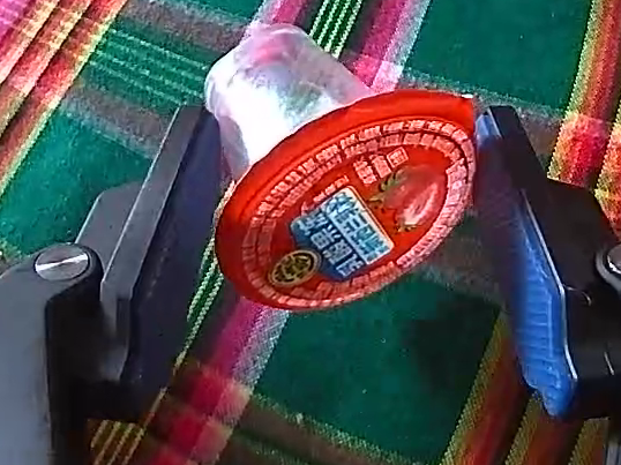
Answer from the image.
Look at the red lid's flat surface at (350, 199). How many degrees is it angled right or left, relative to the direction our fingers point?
Right by 22 degrees.

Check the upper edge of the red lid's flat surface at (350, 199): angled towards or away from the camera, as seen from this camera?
Towards.

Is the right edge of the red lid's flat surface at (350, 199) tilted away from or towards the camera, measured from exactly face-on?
Away.

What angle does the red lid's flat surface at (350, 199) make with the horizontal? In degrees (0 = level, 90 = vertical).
74 degrees.

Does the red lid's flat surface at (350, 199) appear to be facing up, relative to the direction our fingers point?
No.

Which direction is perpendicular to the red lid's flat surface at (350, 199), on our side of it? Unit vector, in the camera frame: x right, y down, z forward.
x=0.34, y=0.71, z=-0.62

